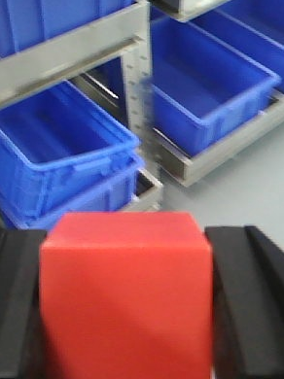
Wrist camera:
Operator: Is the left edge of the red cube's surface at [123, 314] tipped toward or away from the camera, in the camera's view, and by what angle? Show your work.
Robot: Normal (right, down, forward): [0.04, 0.30, -0.95]
Result: 0 degrees
